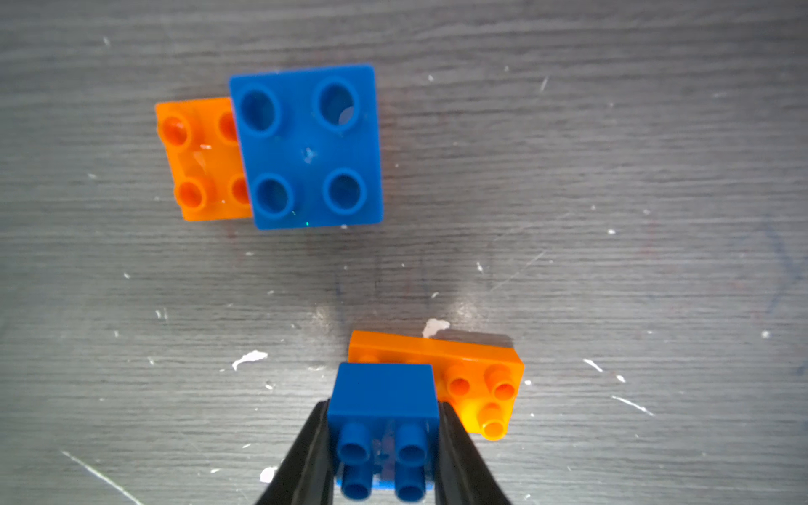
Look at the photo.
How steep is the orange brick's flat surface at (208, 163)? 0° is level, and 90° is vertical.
5 deg.
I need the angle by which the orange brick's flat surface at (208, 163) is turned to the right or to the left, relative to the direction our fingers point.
Right by 4 deg.
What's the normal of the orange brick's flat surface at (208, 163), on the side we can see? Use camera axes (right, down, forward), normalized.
(0.09, 0.29, -0.95)
